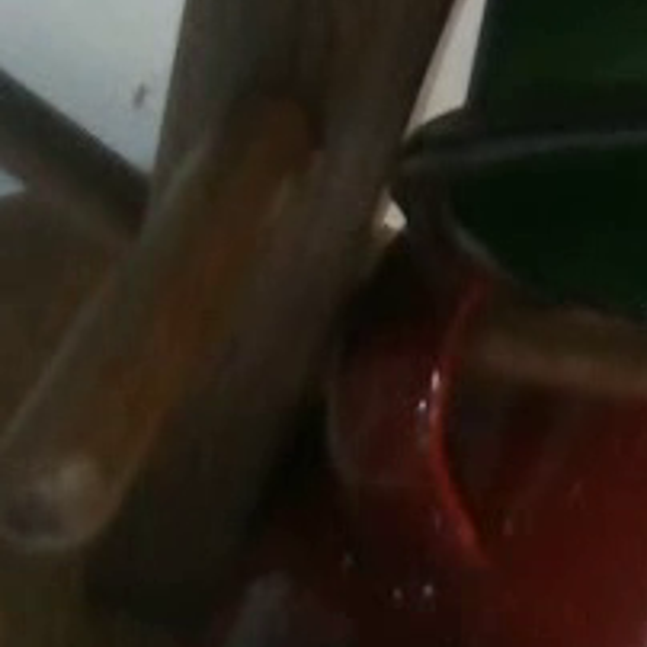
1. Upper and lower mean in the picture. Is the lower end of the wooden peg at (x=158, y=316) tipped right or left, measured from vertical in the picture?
left
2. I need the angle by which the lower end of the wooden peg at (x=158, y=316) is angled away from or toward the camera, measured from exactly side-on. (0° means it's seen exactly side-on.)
56° toward
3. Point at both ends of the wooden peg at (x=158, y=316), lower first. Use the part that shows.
(x=18, y=545) and (x=290, y=103)
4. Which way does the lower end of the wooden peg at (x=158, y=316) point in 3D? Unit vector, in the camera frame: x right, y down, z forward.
x=-0.21, y=0.51, z=-0.83
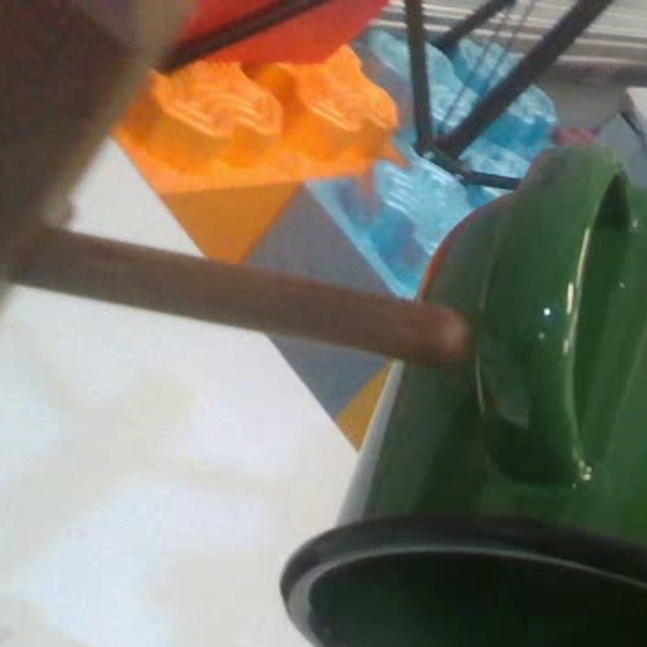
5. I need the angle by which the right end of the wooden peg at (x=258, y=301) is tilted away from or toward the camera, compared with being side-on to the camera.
12° toward
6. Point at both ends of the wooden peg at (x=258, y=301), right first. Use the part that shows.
(x=468, y=346) and (x=20, y=250)
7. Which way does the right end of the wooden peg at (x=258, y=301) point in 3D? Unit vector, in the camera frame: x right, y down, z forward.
x=0.97, y=0.20, z=-0.14
